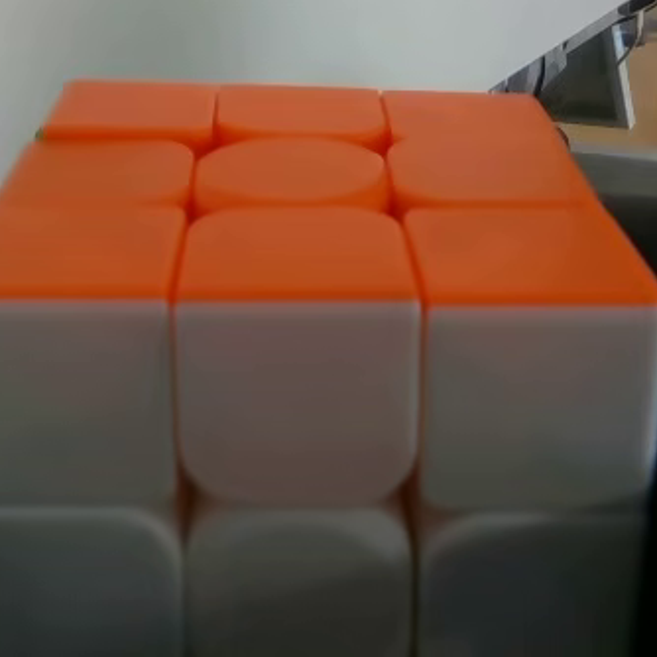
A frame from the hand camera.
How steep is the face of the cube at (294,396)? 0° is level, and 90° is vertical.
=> 50 degrees.
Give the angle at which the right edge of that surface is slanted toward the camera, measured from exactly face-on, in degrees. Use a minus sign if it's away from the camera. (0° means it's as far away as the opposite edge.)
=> -3
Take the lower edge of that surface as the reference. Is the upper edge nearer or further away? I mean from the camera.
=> Nearer.
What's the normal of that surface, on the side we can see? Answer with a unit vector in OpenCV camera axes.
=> x=0.07, y=0.47, z=-0.88
